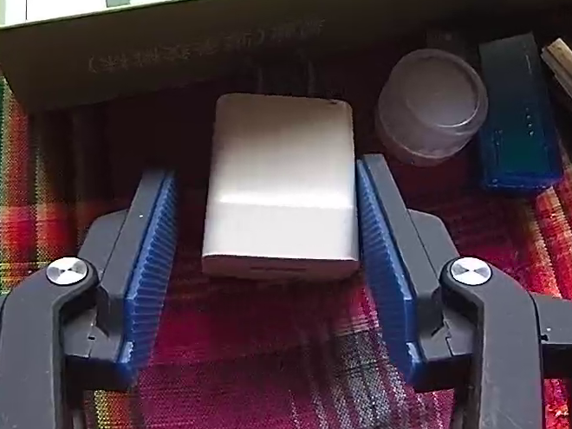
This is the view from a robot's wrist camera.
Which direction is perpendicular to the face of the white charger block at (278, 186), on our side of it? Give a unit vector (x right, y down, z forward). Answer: x=0.09, y=-0.38, z=-0.92
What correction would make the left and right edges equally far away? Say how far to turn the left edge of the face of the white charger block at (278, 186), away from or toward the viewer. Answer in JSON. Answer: {"turn": "away", "degrees": 5}
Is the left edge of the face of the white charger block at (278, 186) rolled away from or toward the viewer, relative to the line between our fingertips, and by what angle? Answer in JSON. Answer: {"direction": "toward", "degrees": 2}
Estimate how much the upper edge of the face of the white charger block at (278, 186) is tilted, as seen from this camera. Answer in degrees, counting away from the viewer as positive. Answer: 25
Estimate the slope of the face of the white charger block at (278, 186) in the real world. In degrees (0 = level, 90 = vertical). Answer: 4°
